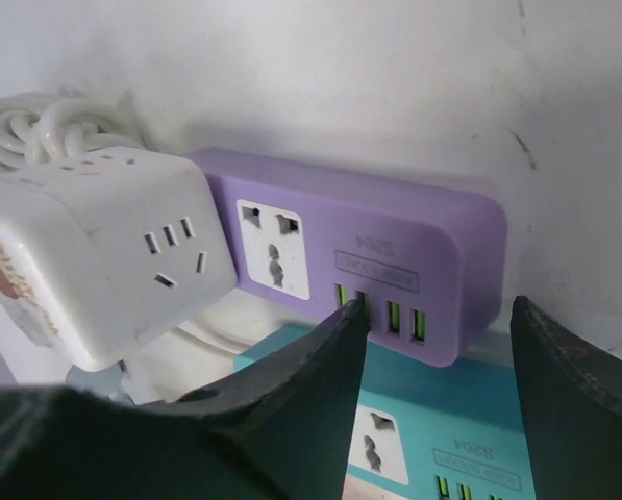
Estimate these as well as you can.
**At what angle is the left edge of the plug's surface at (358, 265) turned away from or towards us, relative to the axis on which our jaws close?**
Away from us by 27°

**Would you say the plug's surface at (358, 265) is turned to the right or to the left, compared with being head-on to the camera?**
To the left

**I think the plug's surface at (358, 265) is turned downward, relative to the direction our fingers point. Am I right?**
No

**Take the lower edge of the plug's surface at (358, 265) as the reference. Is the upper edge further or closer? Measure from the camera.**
Closer

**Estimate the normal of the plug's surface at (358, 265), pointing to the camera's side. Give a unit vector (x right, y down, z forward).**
[-0.67, 0.35, -0.66]

